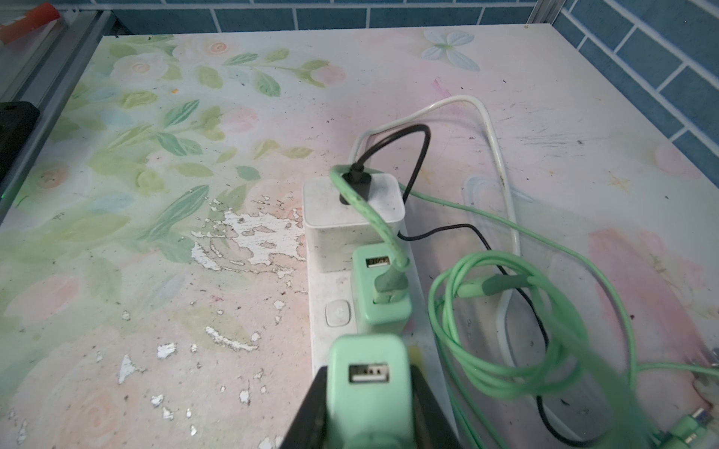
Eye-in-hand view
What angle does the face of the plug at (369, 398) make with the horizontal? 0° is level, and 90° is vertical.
2 degrees

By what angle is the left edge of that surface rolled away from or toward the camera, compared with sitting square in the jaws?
1 degree toward the camera

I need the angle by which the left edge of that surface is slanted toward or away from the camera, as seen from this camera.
2 degrees toward the camera

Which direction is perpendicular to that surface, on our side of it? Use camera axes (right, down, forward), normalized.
(0.01, -0.51, -0.86)

